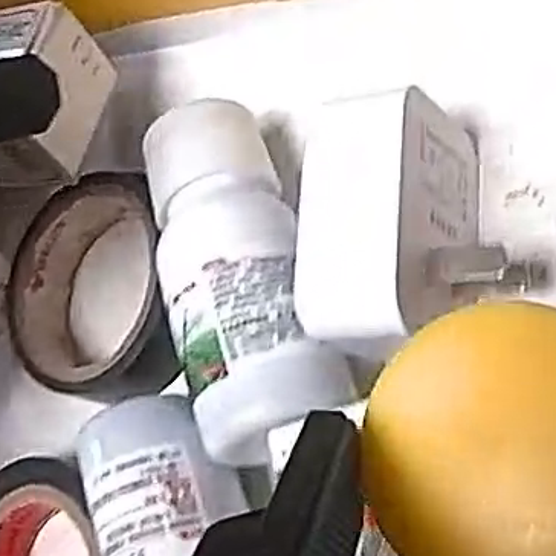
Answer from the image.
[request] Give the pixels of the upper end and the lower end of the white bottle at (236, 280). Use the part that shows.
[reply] (199, 100) and (280, 458)
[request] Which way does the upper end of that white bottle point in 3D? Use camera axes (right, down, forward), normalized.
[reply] (-0.21, -0.84, 0.50)
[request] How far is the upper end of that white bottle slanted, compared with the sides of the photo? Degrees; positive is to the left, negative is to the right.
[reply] 13
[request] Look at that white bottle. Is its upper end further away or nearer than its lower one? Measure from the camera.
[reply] further away
